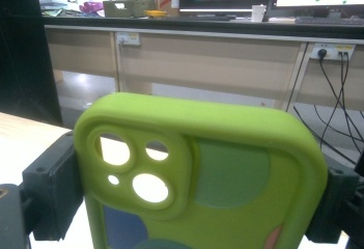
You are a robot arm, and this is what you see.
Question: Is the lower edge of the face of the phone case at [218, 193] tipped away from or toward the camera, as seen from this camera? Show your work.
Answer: Normal (right, down, forward): [-0.13, 0.41, -0.90]
Result: away from the camera

